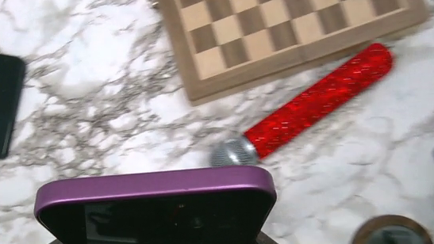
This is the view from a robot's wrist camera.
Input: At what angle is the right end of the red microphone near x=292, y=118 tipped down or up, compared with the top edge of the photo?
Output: 34 deg up.
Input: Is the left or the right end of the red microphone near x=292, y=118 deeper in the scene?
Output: The right end.
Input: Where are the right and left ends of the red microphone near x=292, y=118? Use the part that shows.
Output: x=390, y=52 and x=214, y=170
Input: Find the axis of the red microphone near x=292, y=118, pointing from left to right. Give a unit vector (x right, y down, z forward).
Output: x=0.82, y=-0.54, z=0.18
